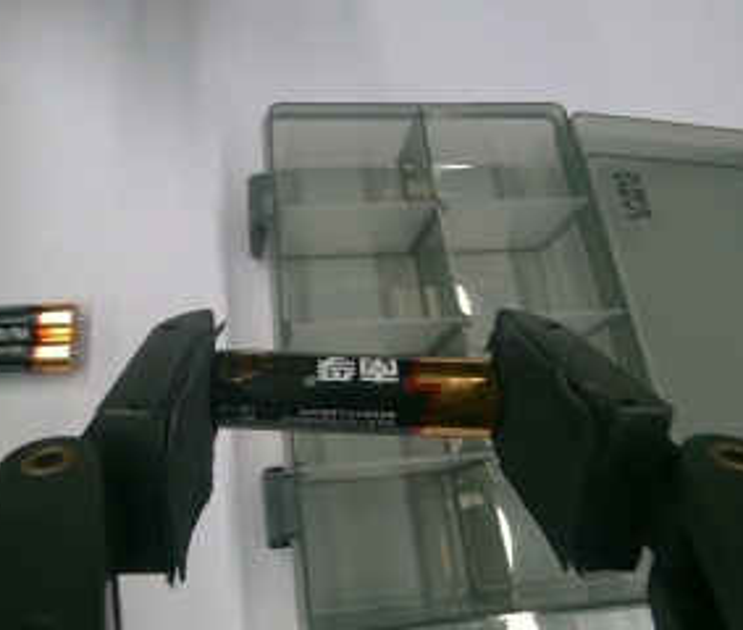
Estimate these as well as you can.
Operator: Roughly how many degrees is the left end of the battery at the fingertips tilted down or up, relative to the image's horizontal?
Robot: 2 deg up
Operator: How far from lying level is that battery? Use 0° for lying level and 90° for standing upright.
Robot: 6 deg
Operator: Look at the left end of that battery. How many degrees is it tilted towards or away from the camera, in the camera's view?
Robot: 2 deg towards
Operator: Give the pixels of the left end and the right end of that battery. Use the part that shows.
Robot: (x=210, y=390) and (x=495, y=401)
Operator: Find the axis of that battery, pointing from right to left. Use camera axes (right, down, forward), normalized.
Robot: (-1.00, -0.03, -0.07)
